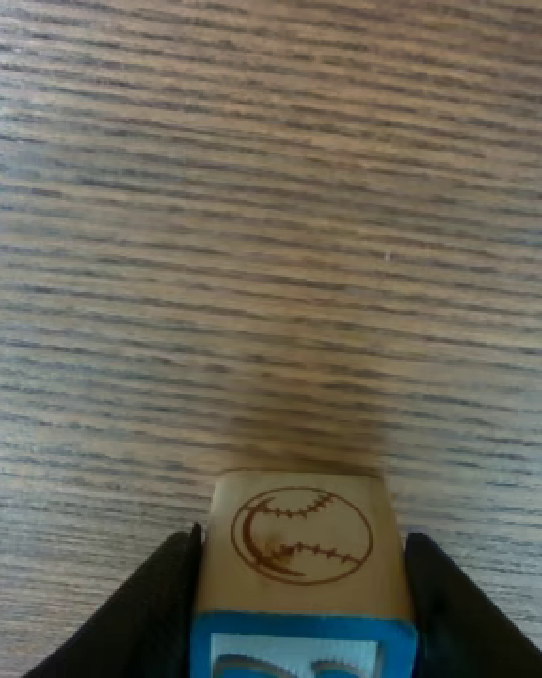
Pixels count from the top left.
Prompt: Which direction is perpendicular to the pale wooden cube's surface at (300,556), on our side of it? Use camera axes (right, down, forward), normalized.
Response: [0.03, -0.93, -0.38]

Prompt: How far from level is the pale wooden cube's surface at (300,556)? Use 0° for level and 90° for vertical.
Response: 90 deg.

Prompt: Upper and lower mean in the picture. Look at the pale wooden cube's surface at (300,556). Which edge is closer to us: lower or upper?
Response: Lower.

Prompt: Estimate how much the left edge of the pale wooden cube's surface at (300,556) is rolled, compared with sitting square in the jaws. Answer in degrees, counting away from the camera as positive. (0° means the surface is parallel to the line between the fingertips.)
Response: -2

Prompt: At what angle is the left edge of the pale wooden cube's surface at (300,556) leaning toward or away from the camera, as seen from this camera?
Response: 4 deg toward.

